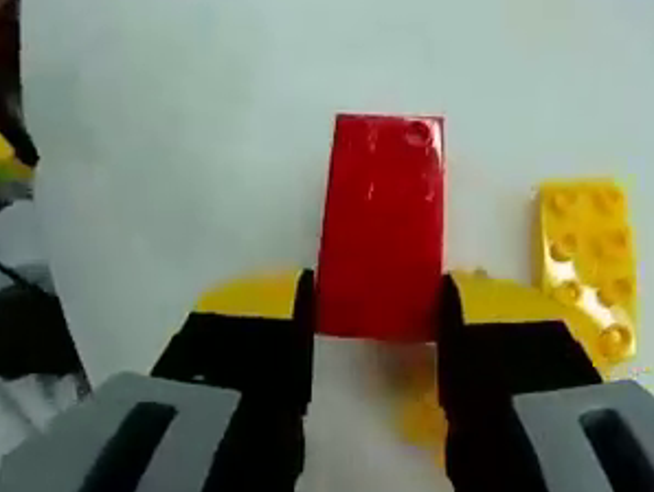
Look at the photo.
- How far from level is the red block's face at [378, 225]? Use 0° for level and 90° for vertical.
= 5 deg
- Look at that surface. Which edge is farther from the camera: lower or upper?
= upper
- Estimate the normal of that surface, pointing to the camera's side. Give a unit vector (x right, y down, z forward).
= x=-0.19, y=-0.20, z=-0.96
